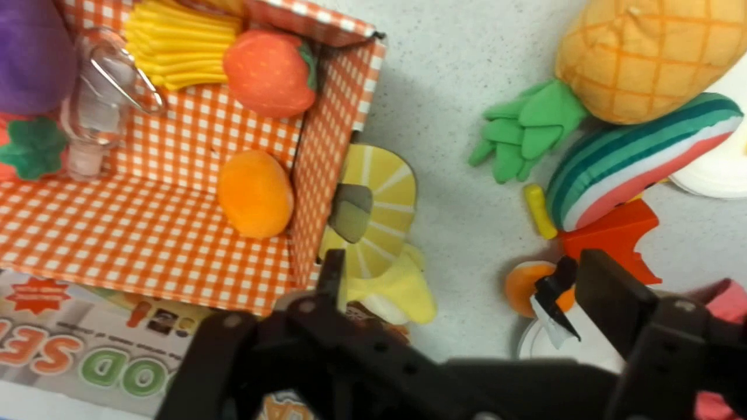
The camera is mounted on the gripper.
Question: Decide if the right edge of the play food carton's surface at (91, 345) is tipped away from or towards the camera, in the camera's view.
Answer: Away from the camera.

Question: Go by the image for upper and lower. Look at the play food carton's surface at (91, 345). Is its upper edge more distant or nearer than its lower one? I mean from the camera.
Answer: More distant.

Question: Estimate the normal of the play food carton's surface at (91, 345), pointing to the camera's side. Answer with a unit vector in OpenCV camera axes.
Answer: [0.52, -0.75, -0.42]

